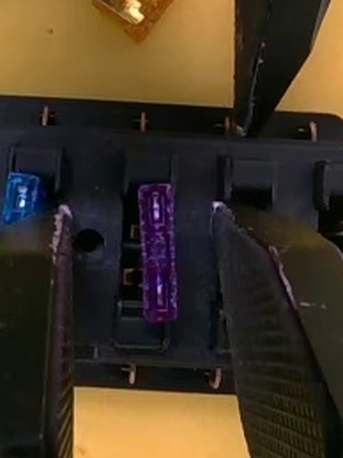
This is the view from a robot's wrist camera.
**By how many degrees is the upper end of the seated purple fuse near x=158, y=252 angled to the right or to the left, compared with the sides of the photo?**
2 degrees to the left

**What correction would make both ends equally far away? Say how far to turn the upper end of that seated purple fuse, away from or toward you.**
turn it 7 degrees toward me

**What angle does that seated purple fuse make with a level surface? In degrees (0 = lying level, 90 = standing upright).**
8 degrees

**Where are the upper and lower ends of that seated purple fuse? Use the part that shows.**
x=155, y=184 and x=160, y=322

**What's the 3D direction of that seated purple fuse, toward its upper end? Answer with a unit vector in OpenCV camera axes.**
[-0.04, -0.99, 0.16]

